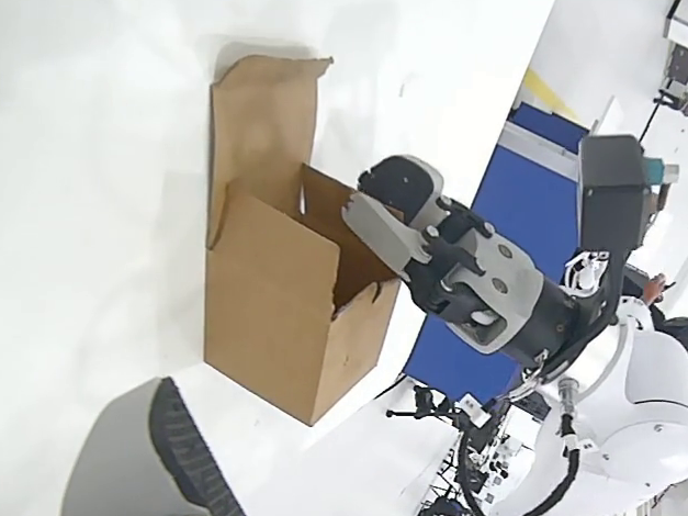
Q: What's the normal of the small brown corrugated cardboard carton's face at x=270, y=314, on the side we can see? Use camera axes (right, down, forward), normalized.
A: (-0.45, 0.30, -0.84)
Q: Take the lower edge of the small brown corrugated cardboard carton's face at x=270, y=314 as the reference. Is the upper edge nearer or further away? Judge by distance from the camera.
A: Nearer
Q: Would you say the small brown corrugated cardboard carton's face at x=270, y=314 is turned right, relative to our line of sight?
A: No
